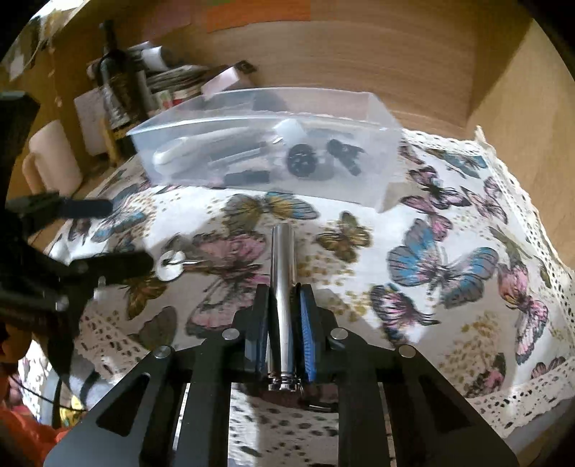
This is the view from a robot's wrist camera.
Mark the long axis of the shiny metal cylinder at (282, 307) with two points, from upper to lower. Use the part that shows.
(284, 223) and (279, 390)
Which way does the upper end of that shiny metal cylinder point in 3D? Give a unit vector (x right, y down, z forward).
[0.01, -0.68, 0.73]
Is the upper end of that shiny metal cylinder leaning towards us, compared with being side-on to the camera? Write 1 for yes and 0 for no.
0
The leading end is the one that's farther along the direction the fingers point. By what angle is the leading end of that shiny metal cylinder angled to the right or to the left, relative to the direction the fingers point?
2 degrees right
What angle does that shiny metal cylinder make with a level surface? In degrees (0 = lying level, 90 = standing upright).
4 degrees
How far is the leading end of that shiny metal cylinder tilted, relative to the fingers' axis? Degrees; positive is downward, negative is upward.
-29
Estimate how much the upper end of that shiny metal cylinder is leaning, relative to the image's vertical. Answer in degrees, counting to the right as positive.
2
